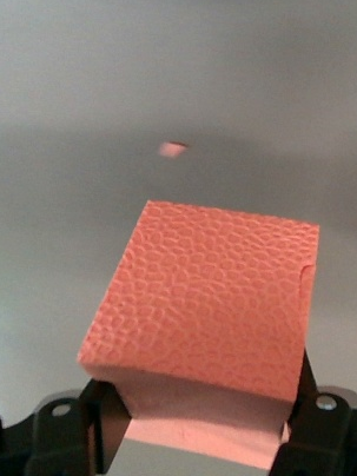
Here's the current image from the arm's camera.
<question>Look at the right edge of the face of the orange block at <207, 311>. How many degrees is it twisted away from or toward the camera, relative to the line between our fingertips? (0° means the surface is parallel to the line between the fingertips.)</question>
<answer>Toward by 1°</answer>
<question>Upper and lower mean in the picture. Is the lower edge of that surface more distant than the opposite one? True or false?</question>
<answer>False</answer>
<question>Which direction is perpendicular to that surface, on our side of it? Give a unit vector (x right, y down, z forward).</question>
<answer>[-0.12, -0.65, -0.75]</answer>
